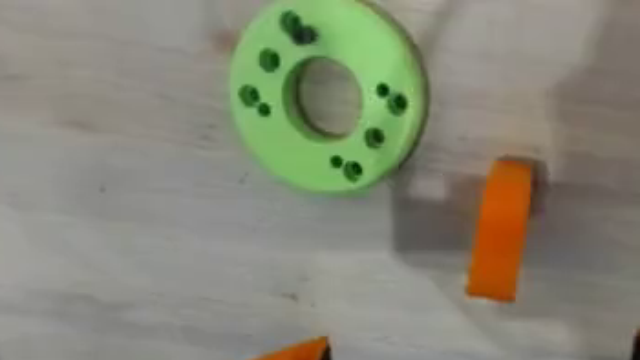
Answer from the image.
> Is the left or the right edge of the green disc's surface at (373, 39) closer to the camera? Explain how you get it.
Normal (right, down, forward): x=-0.29, y=0.19, z=-0.94
Result: The right edge
